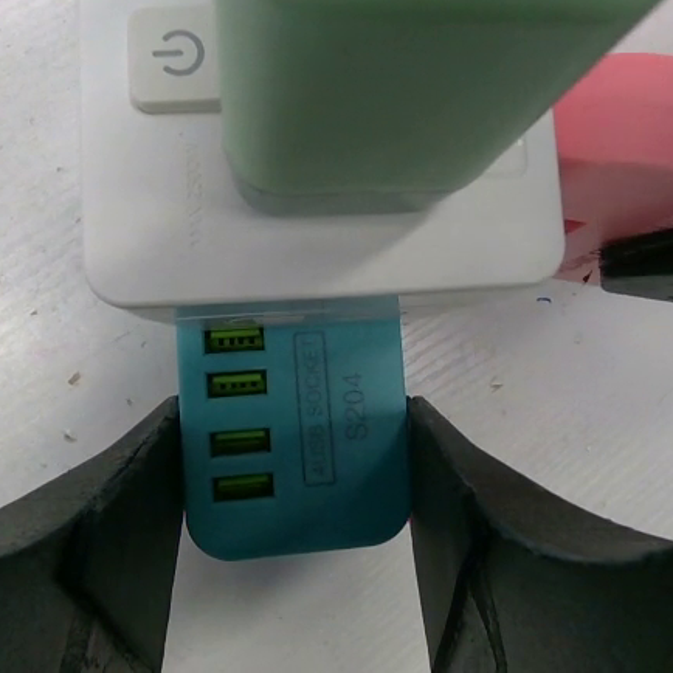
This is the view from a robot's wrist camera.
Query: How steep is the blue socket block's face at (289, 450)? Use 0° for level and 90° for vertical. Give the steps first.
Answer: Normal (right, down, forward): (0.12, -0.05, -0.99)
Up: (0.24, 0.07, -0.97)
Result: 10°
